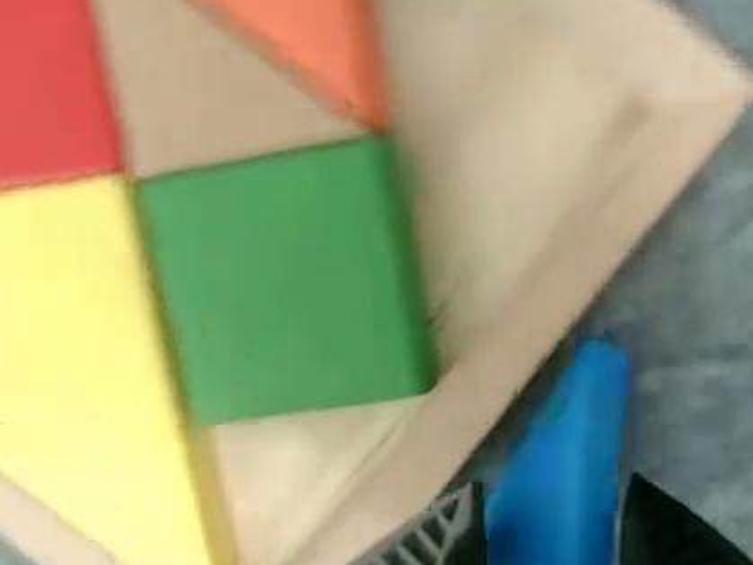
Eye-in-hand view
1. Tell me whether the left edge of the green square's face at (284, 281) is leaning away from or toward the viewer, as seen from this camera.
Away from the viewer
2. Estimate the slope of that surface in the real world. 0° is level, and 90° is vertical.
1 degree
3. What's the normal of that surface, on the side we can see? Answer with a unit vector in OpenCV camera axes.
(-0.32, 0.13, -0.94)
